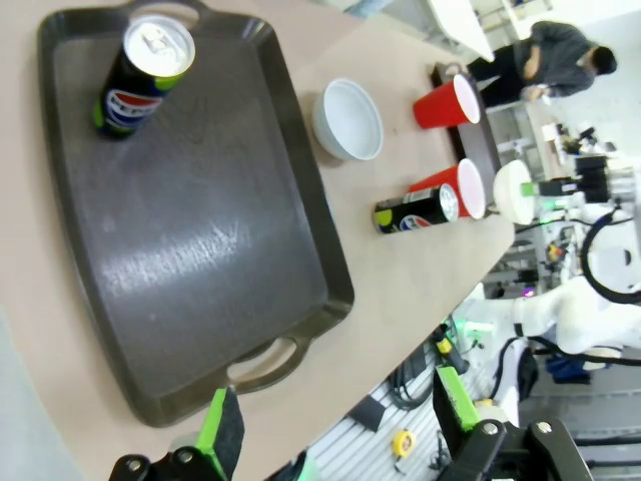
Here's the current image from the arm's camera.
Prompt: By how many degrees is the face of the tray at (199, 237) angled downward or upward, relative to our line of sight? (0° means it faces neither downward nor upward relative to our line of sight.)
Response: upward by 9°

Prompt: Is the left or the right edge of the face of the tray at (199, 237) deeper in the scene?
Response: the right edge

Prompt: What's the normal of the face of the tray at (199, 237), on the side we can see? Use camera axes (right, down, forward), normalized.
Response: (0.70, -0.13, -0.71)

